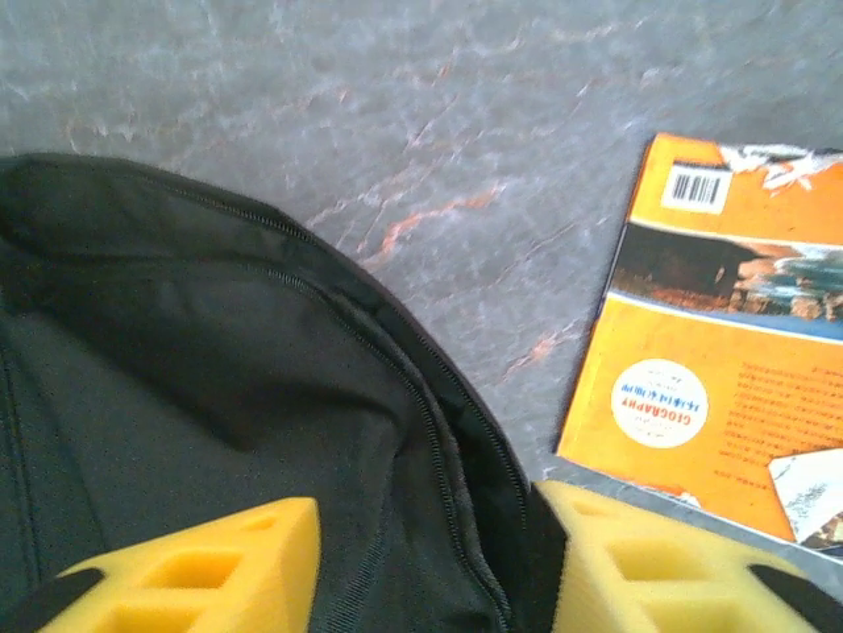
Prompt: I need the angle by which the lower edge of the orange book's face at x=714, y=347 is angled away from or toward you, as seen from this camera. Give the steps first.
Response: Normal (right, down, forward): x=-0.42, y=-0.27, z=-0.86
Result: 13° toward me

